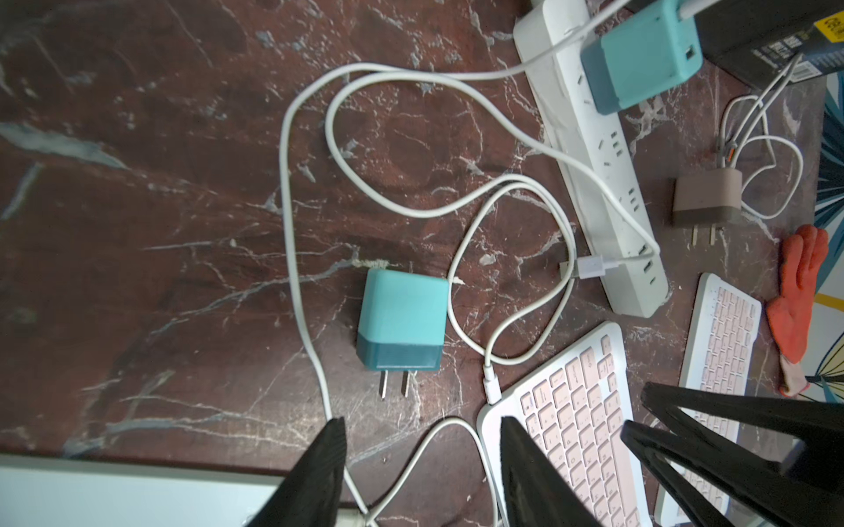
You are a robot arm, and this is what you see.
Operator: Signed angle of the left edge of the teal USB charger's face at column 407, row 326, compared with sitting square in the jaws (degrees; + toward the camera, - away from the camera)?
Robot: 25
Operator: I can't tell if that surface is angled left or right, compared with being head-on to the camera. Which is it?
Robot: Right.
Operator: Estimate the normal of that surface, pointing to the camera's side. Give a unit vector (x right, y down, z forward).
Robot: [0.42, 0.01, -0.91]
